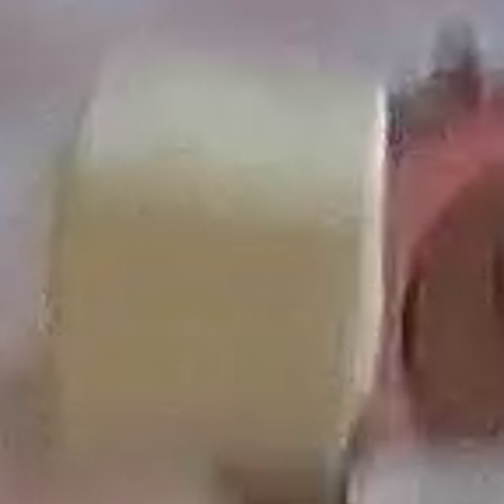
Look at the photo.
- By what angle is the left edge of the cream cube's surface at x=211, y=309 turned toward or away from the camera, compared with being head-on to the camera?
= Away by 8°.
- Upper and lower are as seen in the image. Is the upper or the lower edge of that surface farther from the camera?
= Lower.
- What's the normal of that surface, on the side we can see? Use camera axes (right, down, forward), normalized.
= [-0.11, 0.55, -0.83]
